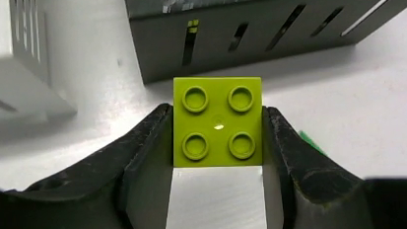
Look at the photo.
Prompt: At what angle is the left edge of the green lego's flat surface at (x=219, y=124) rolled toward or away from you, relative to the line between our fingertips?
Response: Toward me by 5 degrees.

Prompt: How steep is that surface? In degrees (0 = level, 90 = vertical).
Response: 16 degrees.

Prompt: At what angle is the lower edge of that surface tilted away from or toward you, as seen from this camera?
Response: Away from me by 6 degrees.

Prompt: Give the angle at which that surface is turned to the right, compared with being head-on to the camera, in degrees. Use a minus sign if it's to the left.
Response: 2

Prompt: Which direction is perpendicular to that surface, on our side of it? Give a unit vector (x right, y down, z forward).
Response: [0.00, 0.08, -1.00]

